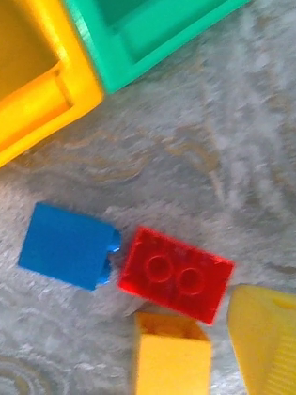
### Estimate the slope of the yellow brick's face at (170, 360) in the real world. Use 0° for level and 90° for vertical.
2 degrees

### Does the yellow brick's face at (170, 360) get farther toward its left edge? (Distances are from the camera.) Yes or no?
No

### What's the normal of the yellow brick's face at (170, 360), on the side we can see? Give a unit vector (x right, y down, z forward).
x=0.12, y=0.00, z=-0.99

